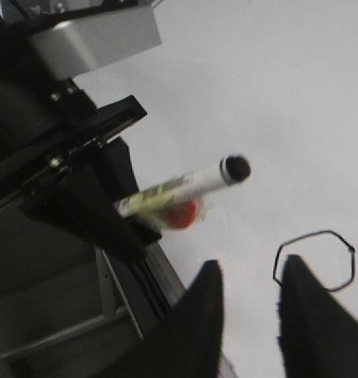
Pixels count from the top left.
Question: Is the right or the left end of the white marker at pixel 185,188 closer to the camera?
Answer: the right end

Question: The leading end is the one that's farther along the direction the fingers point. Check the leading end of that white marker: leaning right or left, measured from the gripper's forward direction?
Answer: left

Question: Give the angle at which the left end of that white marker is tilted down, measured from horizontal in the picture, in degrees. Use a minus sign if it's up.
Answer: 21

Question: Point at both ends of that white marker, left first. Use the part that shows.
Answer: 118,214 and 248,164

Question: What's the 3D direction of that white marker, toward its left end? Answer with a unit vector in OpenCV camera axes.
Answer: x=-0.77, y=0.30, z=0.57

